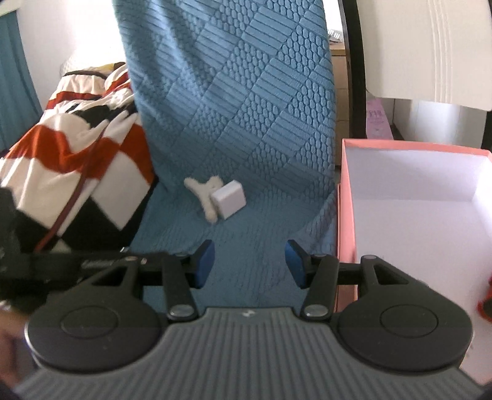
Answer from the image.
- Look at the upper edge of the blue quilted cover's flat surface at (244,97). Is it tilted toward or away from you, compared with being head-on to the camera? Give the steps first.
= Normal (right, down, forward): x=-0.26, y=0.58, z=-0.77
Result: Toward.
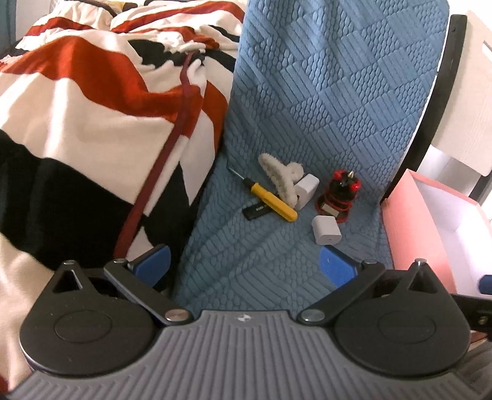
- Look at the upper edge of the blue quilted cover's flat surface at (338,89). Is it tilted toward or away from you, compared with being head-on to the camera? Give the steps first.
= Normal (right, down, forward): x=-0.14, y=0.62, z=-0.77
Result: Toward.
